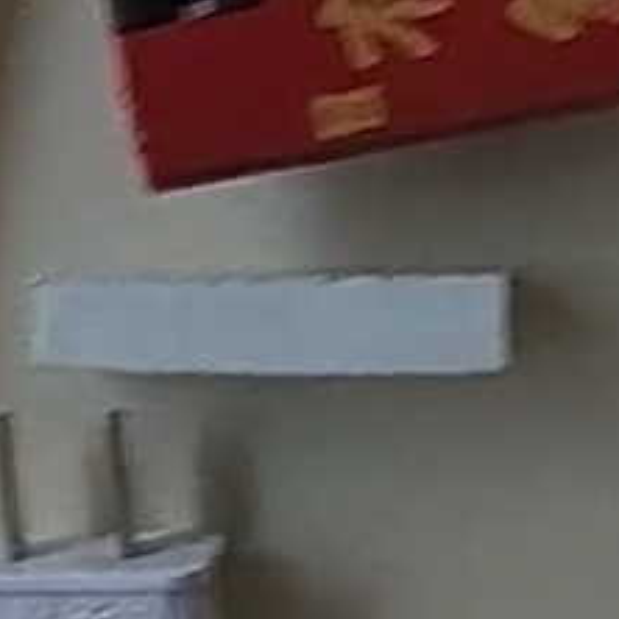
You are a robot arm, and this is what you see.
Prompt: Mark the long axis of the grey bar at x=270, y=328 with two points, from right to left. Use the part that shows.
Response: x=512, y=321 and x=28, y=330

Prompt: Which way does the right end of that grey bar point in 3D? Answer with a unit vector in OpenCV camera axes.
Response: [0.99, -0.03, -0.12]

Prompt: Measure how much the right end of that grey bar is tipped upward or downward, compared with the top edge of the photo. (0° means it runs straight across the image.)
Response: 1 degree up

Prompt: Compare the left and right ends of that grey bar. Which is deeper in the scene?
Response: Left

